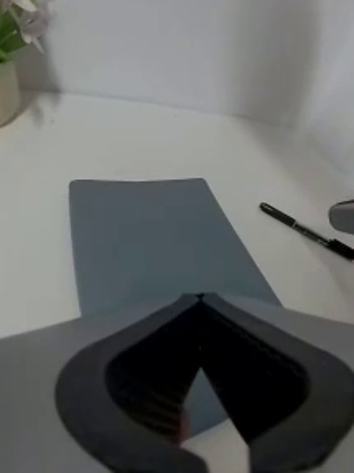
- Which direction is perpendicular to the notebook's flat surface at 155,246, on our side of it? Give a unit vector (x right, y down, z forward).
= (0.29, -0.59, -0.76)
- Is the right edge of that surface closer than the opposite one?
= No
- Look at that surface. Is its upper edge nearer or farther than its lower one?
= Farther
